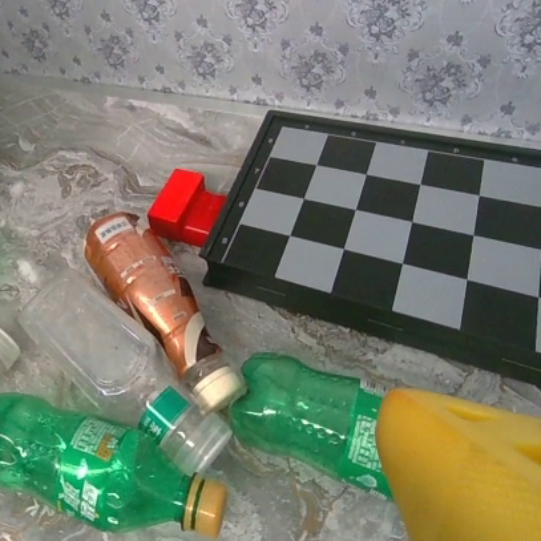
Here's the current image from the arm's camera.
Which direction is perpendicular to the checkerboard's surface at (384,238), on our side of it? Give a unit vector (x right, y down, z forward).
[0.02, -0.55, -0.83]
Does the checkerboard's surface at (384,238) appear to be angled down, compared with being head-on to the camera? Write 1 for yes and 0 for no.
0
